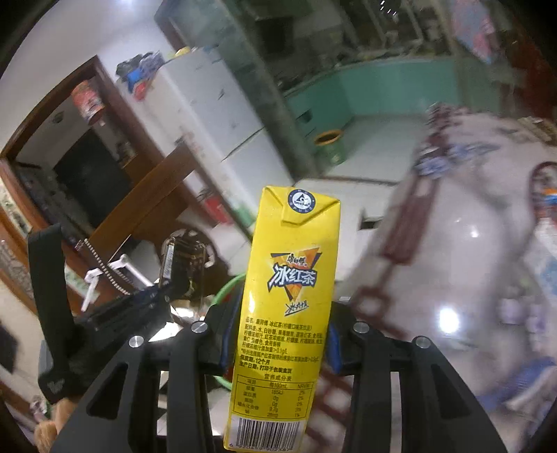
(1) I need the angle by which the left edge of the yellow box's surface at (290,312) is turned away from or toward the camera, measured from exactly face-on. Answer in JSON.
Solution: {"direction": "toward", "degrees": 6}
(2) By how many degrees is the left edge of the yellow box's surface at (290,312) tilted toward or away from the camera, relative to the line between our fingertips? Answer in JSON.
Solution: {"direction": "toward", "degrees": 3}
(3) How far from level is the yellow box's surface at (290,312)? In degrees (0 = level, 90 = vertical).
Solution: 42°
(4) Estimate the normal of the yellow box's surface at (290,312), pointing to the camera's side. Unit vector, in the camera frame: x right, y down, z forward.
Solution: (0.05, -0.28, -0.96)
